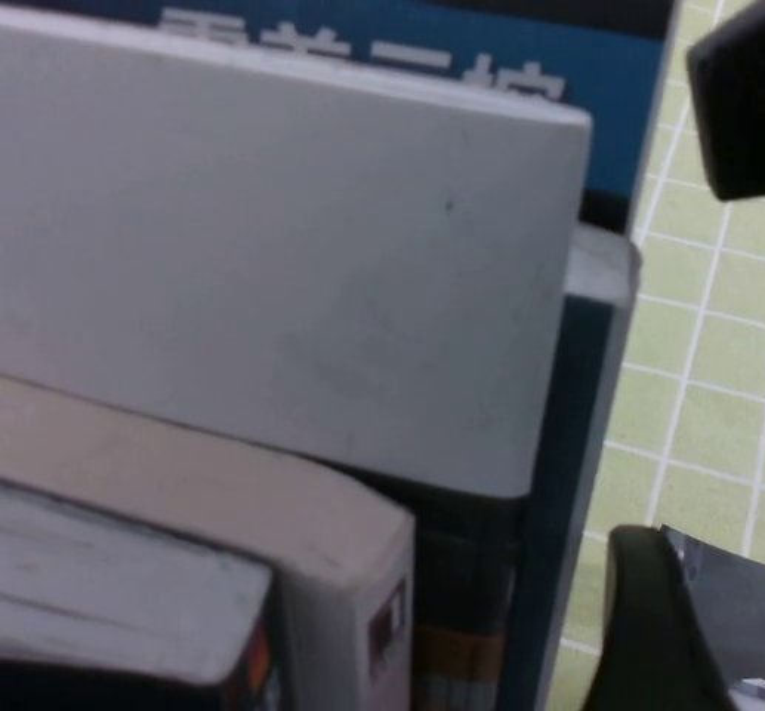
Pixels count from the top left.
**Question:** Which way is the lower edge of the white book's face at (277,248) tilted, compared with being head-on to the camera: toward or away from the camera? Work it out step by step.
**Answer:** Normal (right, down, forward): (-0.28, 0.55, -0.79)
Result: Away from the camera.

